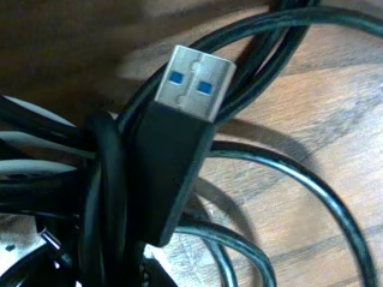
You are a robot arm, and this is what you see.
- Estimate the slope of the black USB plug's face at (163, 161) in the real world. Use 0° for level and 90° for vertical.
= 39°
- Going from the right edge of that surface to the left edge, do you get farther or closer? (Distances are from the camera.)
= farther
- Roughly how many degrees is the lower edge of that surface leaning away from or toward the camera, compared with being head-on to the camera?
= 9° away from the camera
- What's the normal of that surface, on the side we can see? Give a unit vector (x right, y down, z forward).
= (-0.18, 0.11, -0.98)
